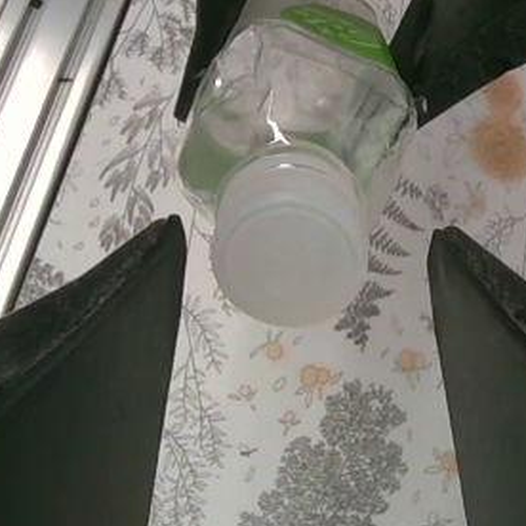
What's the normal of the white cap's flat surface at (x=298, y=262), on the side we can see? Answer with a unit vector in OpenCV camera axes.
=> (-0.01, 0.51, -0.86)
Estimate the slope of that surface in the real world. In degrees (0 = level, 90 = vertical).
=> 41°
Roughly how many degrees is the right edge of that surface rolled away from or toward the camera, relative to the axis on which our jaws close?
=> Away by 3°
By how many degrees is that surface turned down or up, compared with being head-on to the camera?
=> Down by 30°
